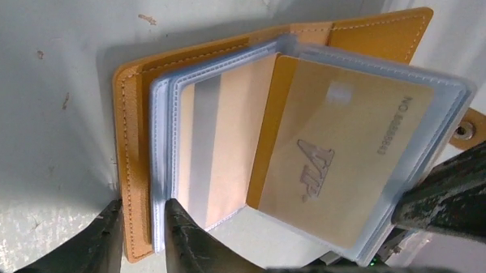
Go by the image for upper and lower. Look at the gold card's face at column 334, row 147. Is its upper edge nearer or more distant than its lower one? Nearer.
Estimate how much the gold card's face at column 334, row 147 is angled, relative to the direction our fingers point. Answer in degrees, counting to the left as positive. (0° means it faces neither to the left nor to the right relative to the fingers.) 43
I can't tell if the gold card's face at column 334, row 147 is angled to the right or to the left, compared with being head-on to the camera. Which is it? To the left.
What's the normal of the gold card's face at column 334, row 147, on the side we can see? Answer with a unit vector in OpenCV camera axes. (-0.47, 0.36, -0.80)
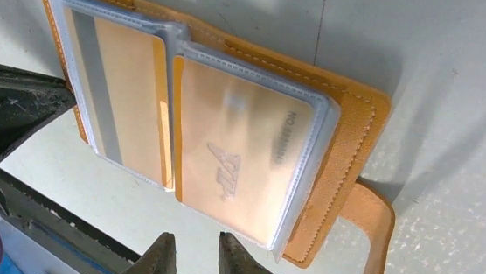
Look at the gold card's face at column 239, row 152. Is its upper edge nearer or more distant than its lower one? Nearer.
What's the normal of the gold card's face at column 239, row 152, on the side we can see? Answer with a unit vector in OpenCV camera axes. (-0.44, 0.55, -0.71)
